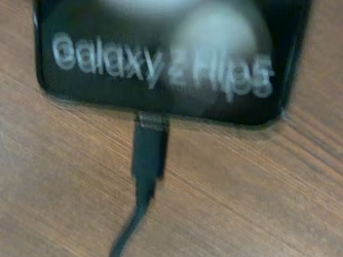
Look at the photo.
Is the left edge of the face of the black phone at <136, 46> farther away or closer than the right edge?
farther away
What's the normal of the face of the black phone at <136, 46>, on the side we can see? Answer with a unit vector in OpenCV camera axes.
x=-0.24, y=0.22, z=-0.95
